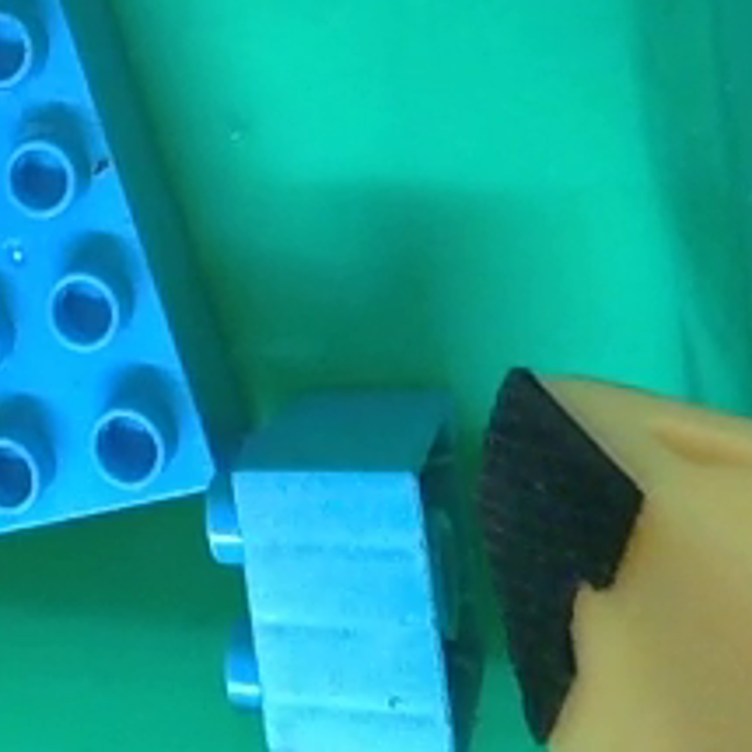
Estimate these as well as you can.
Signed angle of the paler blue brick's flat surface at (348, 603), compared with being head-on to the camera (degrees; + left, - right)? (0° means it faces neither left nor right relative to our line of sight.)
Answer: 9
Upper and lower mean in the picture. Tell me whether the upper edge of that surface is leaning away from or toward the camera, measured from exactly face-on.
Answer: toward
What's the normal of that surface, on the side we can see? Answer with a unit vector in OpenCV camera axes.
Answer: (-0.11, 0.25, -0.96)
